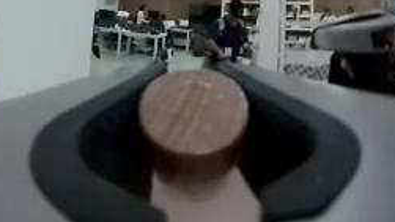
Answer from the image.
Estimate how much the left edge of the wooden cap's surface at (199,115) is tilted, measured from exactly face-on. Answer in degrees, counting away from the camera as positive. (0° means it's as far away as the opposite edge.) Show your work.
Normal (right, down, forward): [-0.08, -0.43, -0.90]
Result: 5

